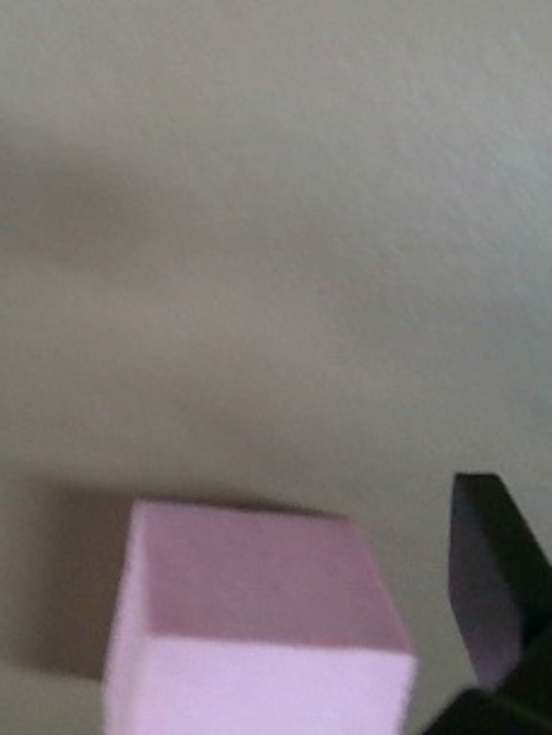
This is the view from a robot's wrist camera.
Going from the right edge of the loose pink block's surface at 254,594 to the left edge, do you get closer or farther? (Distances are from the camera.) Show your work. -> Normal (right, down, forward): [0.18, -0.92, -0.35]
Result: Closer.
